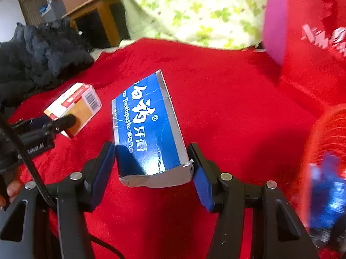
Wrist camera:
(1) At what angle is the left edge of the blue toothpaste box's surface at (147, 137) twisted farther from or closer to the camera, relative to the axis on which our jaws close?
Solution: 27 deg farther from the camera
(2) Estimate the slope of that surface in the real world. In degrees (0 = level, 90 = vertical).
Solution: 21 deg
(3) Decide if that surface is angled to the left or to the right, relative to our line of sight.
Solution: to the left
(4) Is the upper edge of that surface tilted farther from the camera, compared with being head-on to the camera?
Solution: yes
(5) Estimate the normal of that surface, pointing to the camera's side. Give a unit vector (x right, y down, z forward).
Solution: x=-0.33, y=-0.37, z=-0.87
